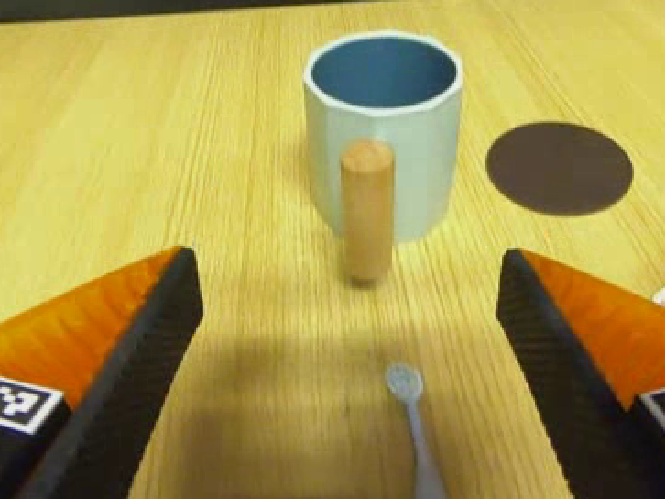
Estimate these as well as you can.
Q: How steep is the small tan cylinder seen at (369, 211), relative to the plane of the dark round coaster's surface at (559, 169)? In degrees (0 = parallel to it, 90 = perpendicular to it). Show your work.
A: Ends: lower (367, 283); upper (370, 140)
Axis, upper to lower (right, down, forward): (0.02, 0.68, 0.73)
Other normal: (-0.07, -0.55, -0.83)
Result: 80°
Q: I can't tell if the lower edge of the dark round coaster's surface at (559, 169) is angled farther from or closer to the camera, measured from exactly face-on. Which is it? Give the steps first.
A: Normal (right, down, forward): (-0.07, -0.55, -0.83)
Result: closer to the camera
